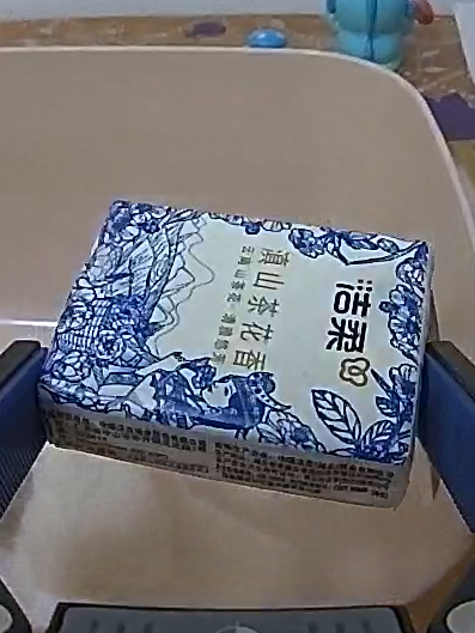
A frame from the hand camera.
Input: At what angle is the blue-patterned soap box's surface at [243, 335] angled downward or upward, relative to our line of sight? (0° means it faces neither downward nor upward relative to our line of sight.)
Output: upward by 33 degrees
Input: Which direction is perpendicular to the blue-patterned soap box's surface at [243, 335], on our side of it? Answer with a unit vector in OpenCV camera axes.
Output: [-0.03, -0.57, -0.82]
